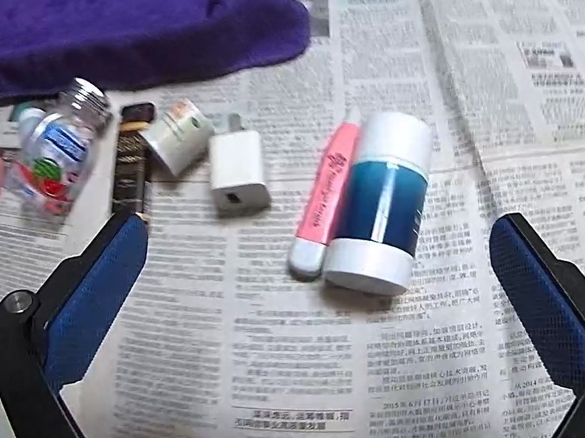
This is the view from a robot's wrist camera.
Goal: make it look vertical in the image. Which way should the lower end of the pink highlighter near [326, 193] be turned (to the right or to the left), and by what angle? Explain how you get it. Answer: Ends: lower [299, 278]; upper [353, 108]
Result: Turn it 18 degrees right.
